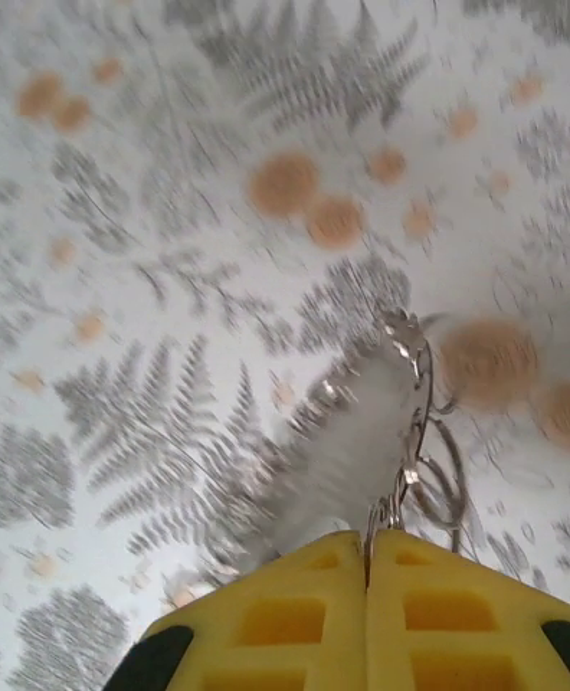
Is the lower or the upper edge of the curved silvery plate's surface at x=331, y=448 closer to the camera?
Lower.

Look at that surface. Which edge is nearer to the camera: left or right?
Right.

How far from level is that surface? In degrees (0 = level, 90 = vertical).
2°.

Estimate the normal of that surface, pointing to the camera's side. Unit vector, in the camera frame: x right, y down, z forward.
x=-0.40, y=-0.34, z=-0.85

